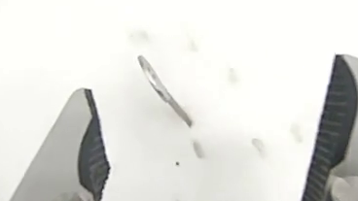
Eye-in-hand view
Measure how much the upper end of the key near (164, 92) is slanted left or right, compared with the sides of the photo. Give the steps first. Ends: upper (136, 57); lower (191, 127)
Result: Left by 38°
